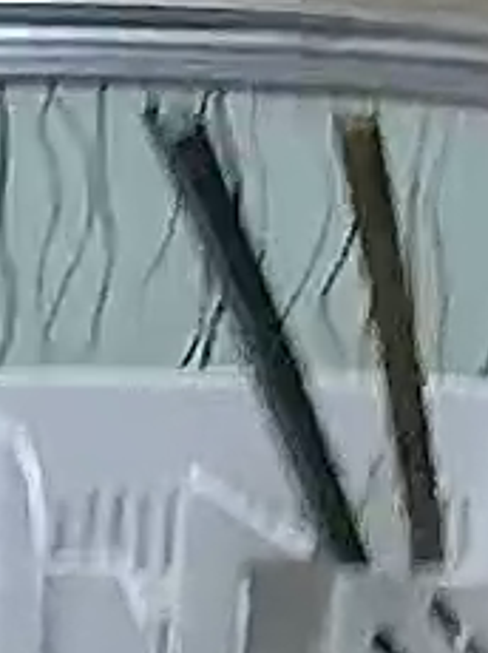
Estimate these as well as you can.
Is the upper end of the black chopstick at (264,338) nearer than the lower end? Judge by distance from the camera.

yes

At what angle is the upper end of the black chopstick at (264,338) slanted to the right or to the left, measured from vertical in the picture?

21° left

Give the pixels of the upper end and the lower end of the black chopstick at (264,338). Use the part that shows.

(171,108) and (351,571)

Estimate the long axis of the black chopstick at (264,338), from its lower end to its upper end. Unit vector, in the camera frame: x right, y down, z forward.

x=-0.30, y=-0.79, z=-0.54

